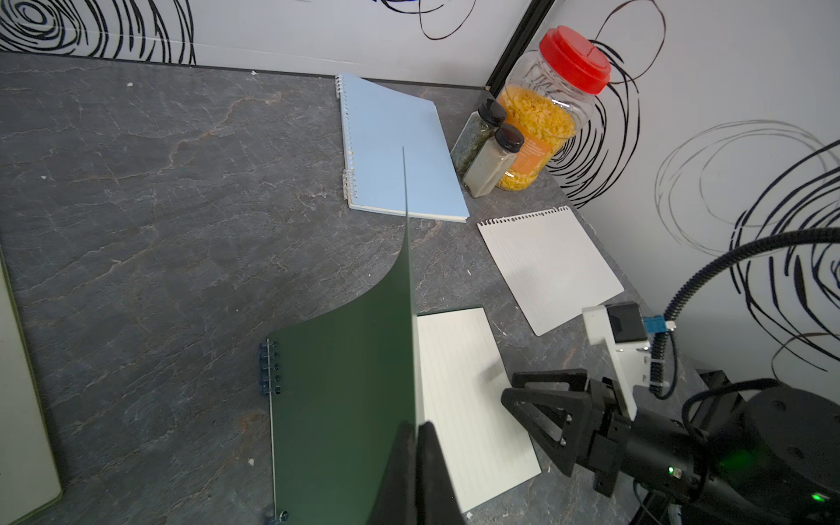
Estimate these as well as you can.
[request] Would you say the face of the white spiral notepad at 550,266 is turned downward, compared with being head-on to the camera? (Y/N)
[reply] N
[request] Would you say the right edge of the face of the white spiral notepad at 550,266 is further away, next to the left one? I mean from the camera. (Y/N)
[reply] Y
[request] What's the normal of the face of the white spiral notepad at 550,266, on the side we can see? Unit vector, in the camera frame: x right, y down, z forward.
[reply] (0.37, -0.49, -0.79)
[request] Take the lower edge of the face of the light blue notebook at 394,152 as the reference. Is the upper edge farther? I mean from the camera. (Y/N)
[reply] Y
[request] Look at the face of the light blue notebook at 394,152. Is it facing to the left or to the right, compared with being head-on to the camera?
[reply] Right
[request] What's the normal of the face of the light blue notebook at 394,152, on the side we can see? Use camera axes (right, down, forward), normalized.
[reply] (0.40, -0.48, -0.78)
